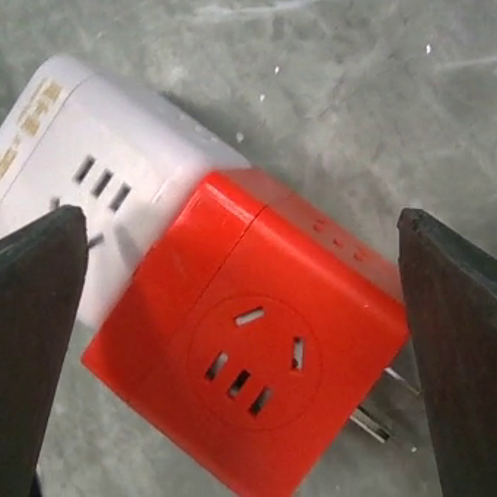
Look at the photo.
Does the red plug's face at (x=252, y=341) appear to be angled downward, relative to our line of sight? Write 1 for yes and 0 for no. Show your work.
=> Normal (right, down, forward): x=-0.25, y=0.13, z=-0.96
Result: 1
